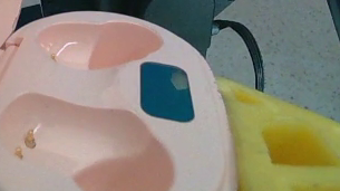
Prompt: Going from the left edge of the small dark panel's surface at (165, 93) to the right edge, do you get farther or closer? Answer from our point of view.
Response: Farther

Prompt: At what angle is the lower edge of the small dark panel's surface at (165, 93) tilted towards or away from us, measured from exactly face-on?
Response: Towards by 55°

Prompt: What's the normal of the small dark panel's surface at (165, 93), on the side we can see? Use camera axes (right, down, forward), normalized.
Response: [0.23, -0.80, -0.56]

